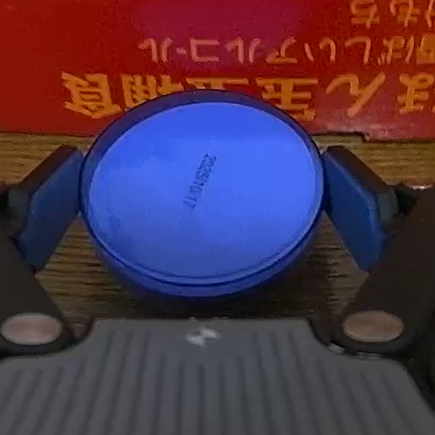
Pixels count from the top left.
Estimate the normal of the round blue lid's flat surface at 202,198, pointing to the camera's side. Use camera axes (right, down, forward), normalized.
[-0.06, -0.55, -0.83]

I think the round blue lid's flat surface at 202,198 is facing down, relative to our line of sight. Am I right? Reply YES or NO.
NO

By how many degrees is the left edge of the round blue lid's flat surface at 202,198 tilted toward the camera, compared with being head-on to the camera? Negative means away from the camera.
-5

